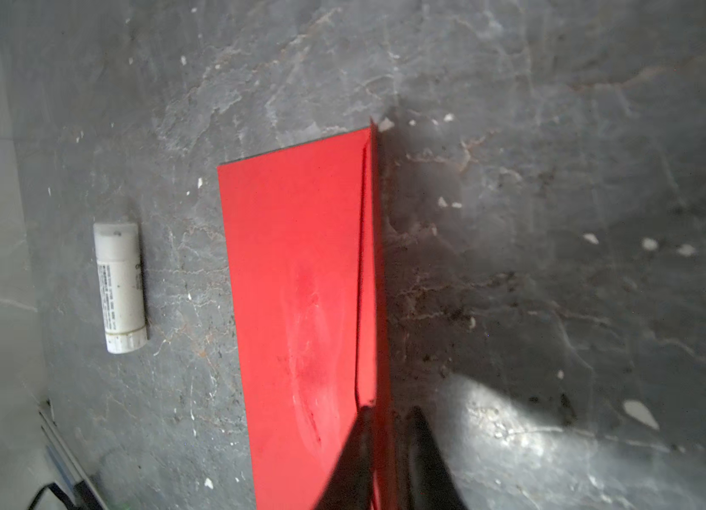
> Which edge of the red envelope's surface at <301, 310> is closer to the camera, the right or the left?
Right
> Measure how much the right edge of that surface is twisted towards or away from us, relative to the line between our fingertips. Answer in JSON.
{"direction": "towards", "degrees": 31}
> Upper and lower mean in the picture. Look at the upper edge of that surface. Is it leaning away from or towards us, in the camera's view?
Towards
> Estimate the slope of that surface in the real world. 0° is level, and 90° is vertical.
1°
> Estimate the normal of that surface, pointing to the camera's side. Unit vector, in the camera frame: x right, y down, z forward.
(-0.61, 0.12, -0.78)
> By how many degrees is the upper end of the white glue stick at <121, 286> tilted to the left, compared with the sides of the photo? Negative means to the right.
3
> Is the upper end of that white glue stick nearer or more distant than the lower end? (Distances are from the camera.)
Nearer
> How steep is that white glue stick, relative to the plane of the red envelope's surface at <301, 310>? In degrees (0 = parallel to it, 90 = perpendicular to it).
2°
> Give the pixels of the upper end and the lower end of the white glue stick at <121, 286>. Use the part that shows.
<118, 221> and <124, 353>
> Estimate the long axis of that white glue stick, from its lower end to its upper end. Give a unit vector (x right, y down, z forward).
(0.07, -0.99, -0.16)
